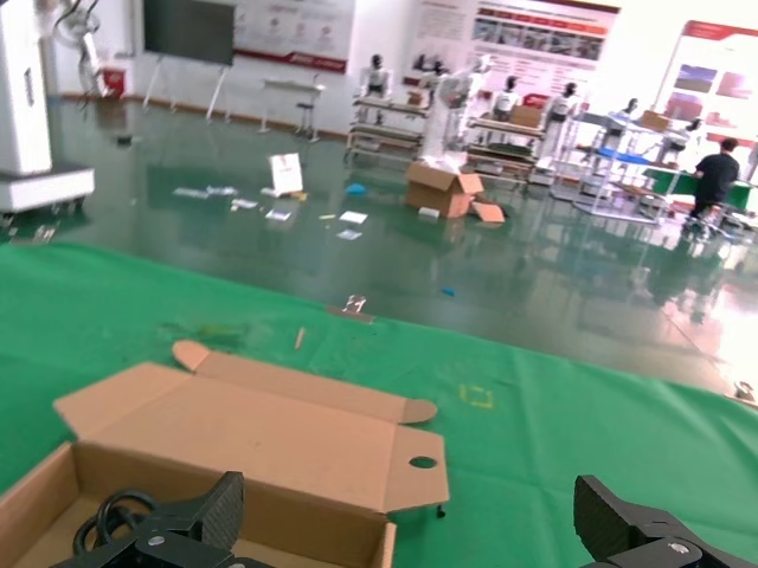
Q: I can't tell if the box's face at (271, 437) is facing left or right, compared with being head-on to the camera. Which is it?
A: Right.
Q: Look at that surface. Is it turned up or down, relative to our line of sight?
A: Up.
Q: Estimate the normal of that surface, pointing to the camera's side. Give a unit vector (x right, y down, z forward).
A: (0.20, -0.97, -0.12)
